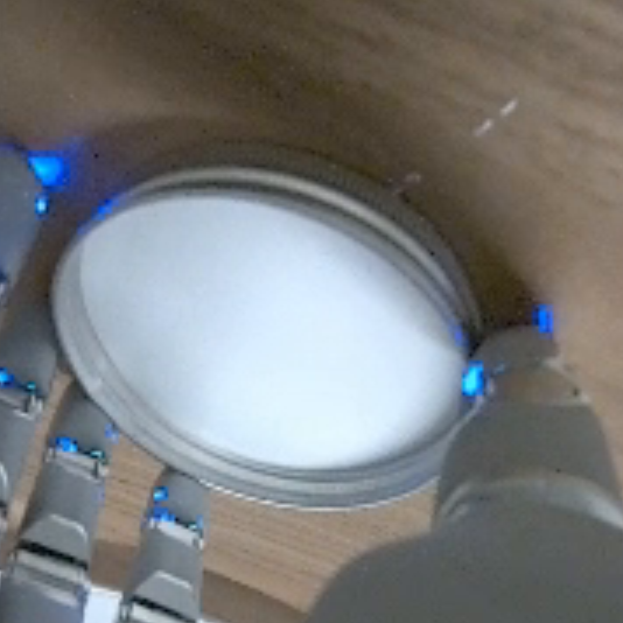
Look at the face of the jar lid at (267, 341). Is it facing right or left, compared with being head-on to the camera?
Left

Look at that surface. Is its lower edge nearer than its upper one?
No

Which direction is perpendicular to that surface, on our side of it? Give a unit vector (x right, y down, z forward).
x=-0.20, y=0.64, z=-0.75

